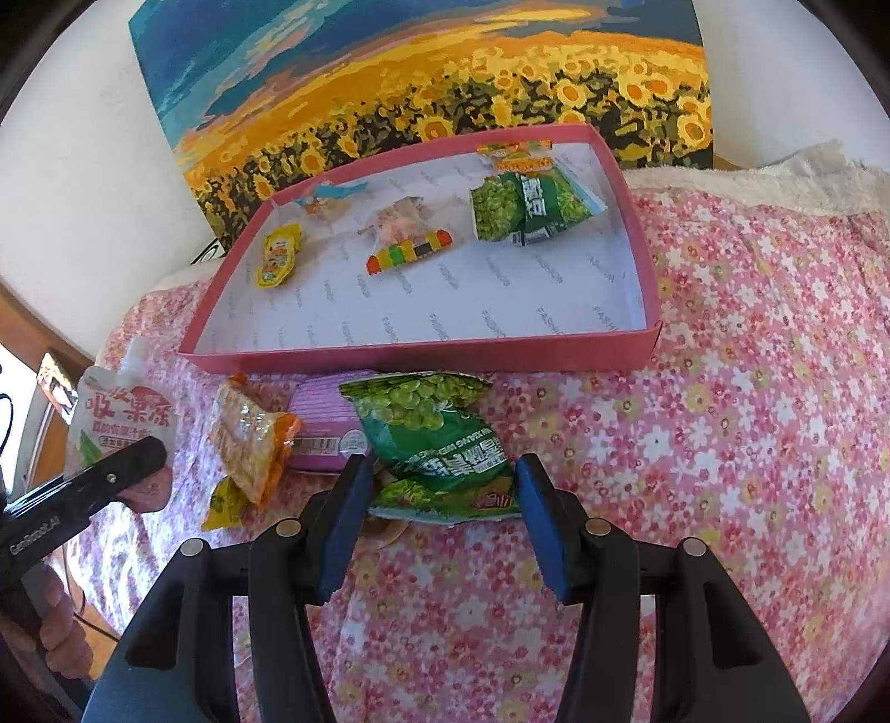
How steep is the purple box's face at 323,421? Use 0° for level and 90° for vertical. 6°.
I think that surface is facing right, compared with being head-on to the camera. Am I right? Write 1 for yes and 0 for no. 0
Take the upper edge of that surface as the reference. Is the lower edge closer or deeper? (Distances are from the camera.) Closer.
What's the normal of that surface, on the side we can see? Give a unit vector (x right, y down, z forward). x=-0.33, y=-0.51, z=-0.79
